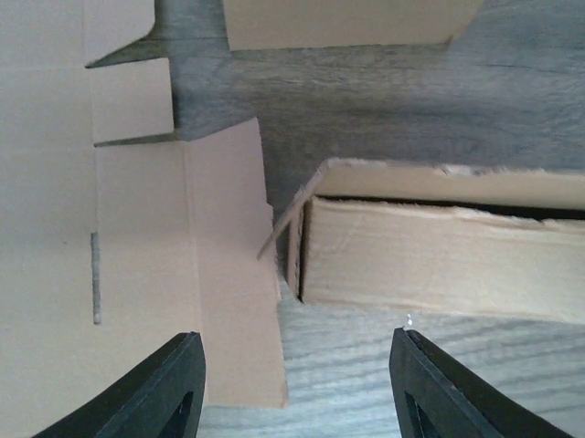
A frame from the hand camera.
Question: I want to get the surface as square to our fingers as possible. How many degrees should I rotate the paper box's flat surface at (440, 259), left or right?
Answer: turn it 4 deg left

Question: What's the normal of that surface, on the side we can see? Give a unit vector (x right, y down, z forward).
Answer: x=0.05, y=-0.07, z=-1.00

